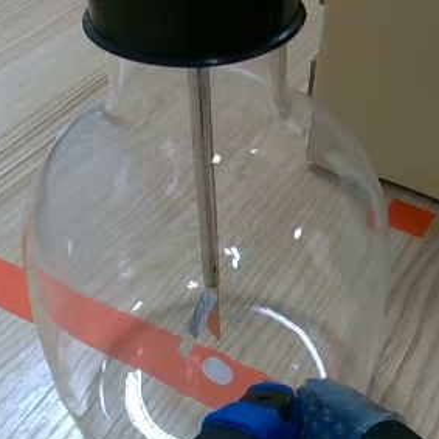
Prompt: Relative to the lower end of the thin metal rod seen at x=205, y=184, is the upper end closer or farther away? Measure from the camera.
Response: closer

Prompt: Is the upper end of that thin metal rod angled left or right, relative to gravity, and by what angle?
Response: 1 degree left

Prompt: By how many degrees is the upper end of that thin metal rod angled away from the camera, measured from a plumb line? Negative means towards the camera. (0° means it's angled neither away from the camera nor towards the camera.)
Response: 17

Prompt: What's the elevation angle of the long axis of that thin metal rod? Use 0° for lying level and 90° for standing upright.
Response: 73 degrees

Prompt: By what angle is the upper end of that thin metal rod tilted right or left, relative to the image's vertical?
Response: 4 degrees left

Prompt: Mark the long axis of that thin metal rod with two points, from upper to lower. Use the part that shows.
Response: x=197, y=68 and x=212, y=289

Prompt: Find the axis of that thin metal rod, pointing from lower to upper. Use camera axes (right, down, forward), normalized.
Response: [-0.05, -0.93, -0.35]

